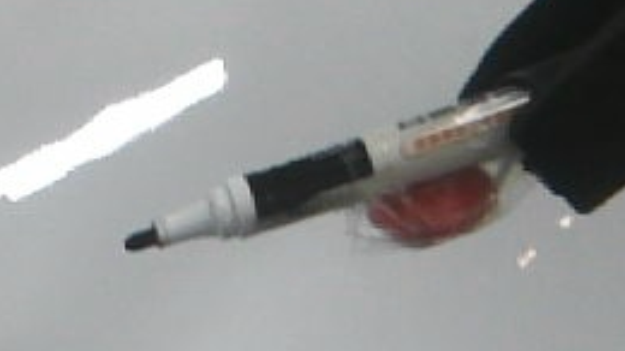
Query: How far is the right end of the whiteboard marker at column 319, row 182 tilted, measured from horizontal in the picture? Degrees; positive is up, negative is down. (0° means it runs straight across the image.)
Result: 18
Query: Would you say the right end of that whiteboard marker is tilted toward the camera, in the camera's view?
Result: Nope
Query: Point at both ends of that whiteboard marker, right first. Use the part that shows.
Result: column 531, row 112 and column 125, row 245
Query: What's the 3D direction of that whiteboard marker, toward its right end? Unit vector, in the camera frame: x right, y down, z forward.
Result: (0.94, -0.28, 0.18)
